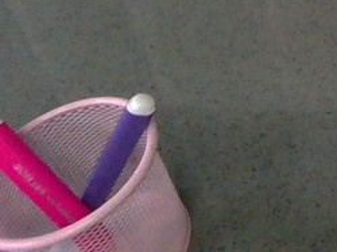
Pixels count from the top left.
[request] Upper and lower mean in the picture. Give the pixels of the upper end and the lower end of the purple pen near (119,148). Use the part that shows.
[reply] (148,94) and (87,207)
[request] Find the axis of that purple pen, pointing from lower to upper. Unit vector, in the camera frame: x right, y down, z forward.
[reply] (0.34, -0.70, -0.62)
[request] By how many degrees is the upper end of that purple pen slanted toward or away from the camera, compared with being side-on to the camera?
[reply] 42° toward the camera
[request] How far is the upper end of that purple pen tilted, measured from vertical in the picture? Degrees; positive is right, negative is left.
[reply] 28
